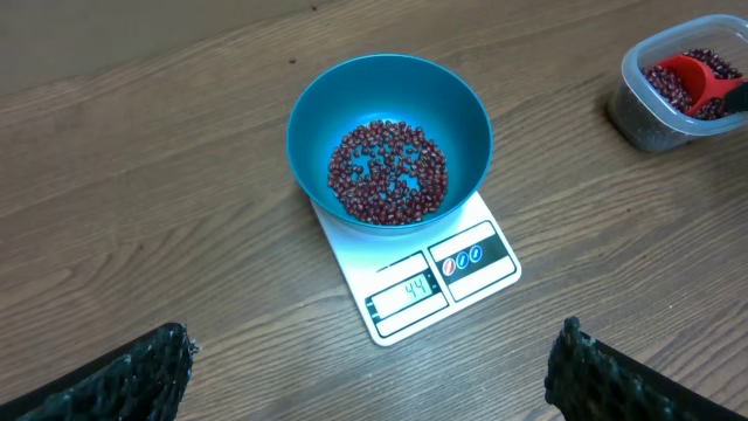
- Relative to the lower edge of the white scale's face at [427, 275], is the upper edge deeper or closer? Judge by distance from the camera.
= deeper
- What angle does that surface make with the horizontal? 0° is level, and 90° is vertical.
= 6°
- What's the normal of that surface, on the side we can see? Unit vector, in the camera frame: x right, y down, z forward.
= [0.02, -0.31, -0.95]
